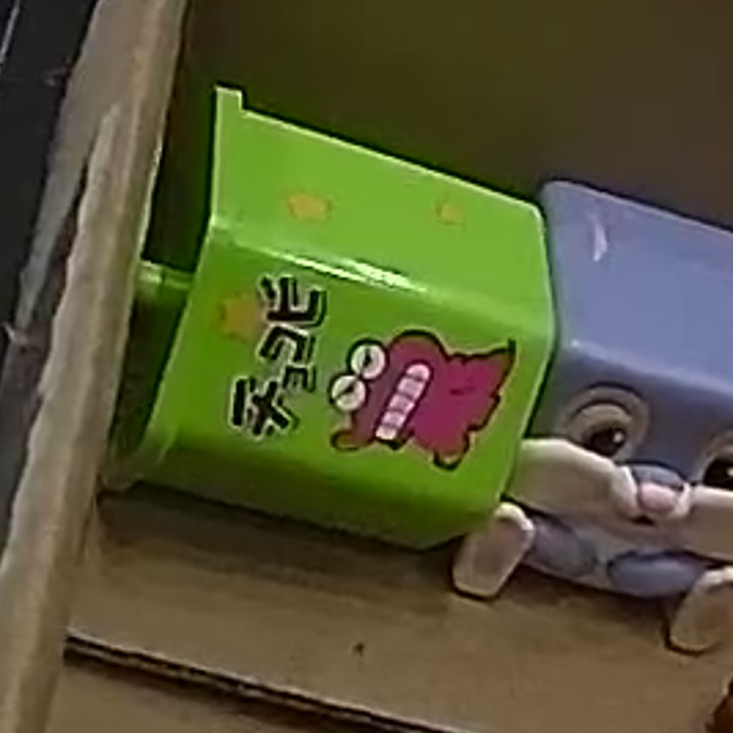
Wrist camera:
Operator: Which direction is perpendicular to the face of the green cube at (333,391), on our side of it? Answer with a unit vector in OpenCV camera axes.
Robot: (0.22, 0.37, -0.90)
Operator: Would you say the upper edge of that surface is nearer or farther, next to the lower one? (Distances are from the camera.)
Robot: nearer
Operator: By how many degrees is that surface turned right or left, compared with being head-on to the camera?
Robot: right by 13°
